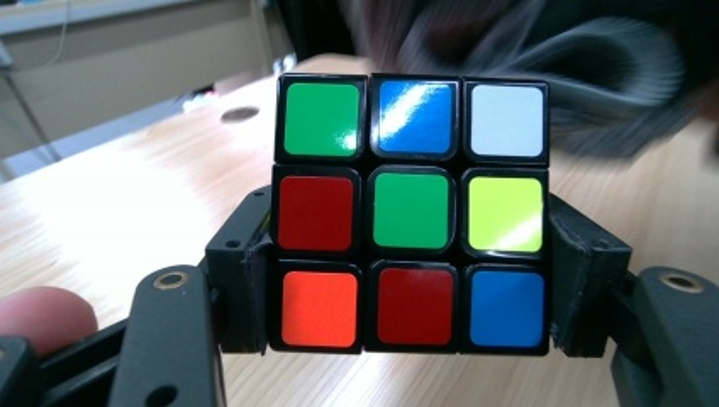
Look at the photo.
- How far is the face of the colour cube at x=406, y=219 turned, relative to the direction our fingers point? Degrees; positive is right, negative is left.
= -2
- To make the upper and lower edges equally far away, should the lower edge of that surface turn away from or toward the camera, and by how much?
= turn it away from the camera by 1°
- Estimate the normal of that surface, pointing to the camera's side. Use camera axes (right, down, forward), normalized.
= x=-0.03, y=-0.06, z=-1.00
